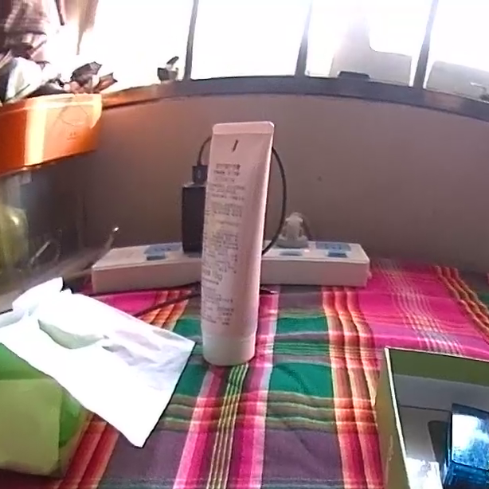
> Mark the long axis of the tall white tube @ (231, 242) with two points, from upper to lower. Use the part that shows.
(241, 121) and (228, 365)
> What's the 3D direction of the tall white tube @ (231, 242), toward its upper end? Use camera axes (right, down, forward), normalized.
(0.02, -0.99, -0.15)
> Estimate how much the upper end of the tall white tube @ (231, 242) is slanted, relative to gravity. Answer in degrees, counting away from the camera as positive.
5
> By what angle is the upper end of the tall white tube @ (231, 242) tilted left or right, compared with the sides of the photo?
Right by 3°.
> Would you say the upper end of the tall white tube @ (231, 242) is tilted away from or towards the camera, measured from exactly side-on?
Towards.
